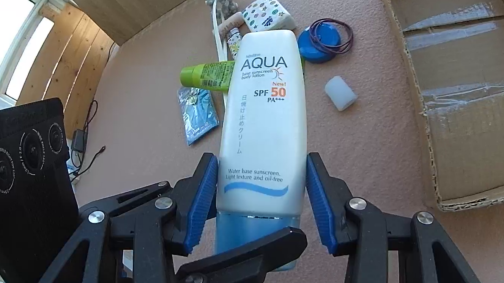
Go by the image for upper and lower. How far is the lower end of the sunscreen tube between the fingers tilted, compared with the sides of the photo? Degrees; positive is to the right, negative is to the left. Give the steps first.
Ends: lower (254, 257); upper (270, 28)
Result: -4
